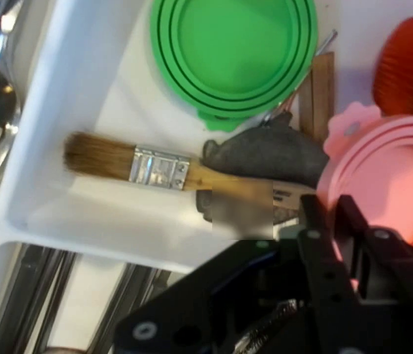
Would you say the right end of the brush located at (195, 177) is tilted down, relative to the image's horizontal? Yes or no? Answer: yes
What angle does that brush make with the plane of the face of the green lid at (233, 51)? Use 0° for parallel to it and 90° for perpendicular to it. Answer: 2 degrees
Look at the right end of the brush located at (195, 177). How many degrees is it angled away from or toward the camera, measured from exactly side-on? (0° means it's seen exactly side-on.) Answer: 11 degrees away
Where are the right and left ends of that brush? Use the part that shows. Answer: (312, 202) and (64, 150)
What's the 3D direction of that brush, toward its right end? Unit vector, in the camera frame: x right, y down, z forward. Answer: [0.96, 0.21, 0.19]
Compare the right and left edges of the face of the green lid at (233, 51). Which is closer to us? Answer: left
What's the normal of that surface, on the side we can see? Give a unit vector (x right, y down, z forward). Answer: [0.12, 0.43, -0.90]
